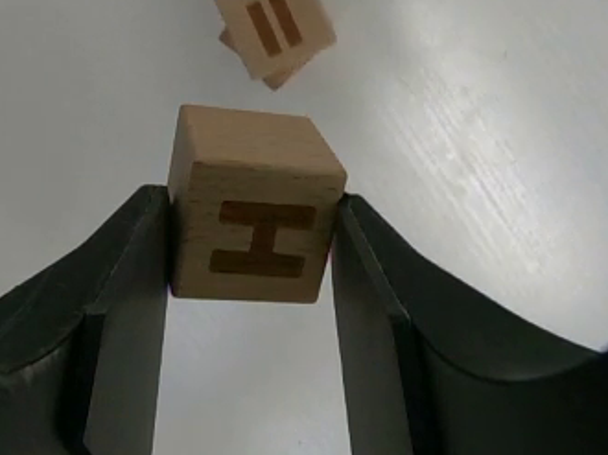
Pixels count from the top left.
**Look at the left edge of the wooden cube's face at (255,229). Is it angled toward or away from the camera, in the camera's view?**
Toward

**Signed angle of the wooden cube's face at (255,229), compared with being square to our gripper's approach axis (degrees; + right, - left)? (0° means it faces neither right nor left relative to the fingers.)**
7

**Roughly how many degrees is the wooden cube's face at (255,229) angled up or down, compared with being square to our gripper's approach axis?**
25 degrees up

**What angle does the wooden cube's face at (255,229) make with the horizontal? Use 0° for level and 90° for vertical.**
21 degrees

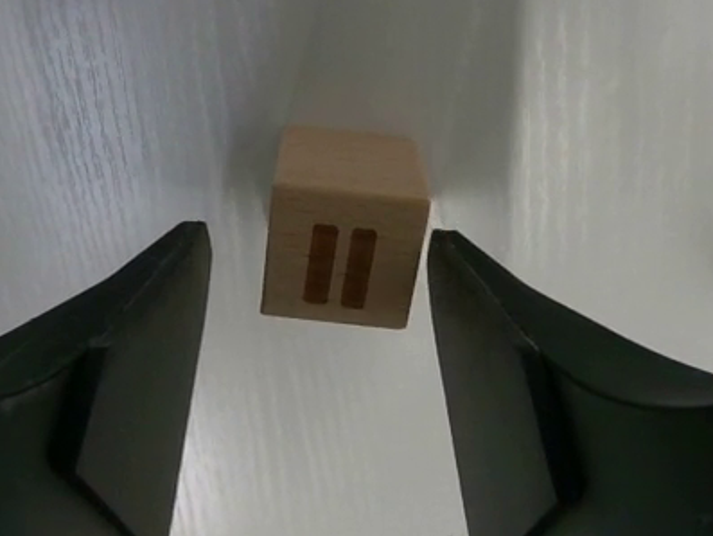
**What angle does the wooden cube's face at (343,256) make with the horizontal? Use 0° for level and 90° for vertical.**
5 degrees

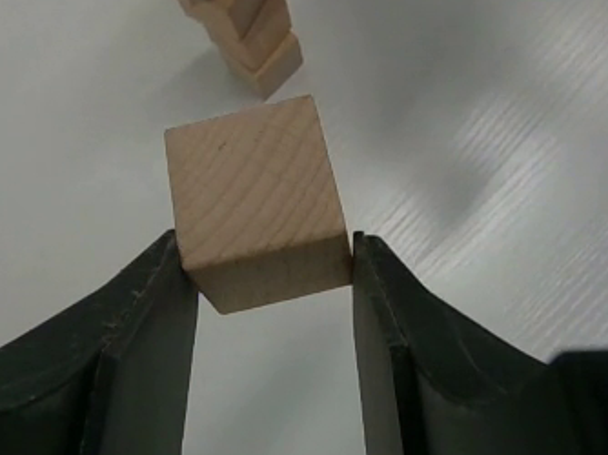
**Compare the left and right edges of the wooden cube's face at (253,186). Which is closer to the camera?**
Right

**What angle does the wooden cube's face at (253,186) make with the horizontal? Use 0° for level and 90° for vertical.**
12 degrees

